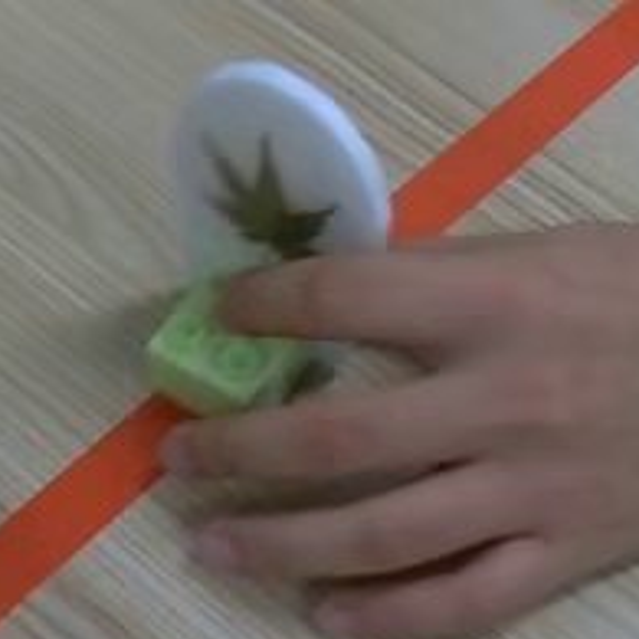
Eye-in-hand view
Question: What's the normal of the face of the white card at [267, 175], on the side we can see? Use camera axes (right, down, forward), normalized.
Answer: [-0.38, 0.68, -0.63]

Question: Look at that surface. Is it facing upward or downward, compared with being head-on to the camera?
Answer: Downward

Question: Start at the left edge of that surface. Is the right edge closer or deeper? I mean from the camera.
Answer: Closer

